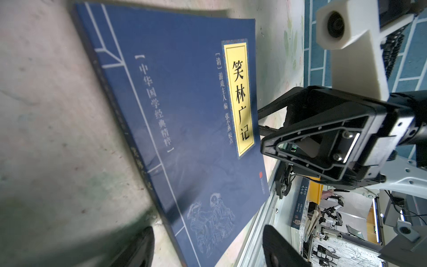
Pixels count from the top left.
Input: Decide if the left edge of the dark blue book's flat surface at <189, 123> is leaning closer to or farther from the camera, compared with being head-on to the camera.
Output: closer
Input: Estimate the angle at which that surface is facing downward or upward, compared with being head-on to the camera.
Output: 2 degrees down
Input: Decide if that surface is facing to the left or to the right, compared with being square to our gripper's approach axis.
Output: right
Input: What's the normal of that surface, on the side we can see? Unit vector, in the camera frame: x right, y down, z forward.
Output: [0.72, 0.08, -0.69]
